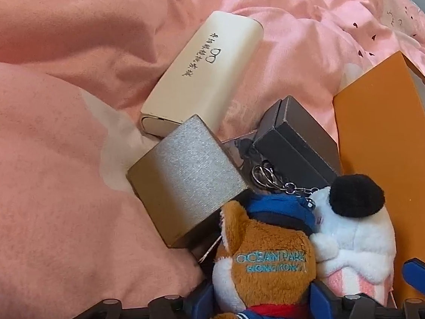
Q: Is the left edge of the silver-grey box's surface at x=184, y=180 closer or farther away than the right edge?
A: farther away
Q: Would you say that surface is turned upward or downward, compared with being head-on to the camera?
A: up
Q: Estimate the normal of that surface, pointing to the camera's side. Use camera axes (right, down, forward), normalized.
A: (-0.27, -0.25, -0.93)
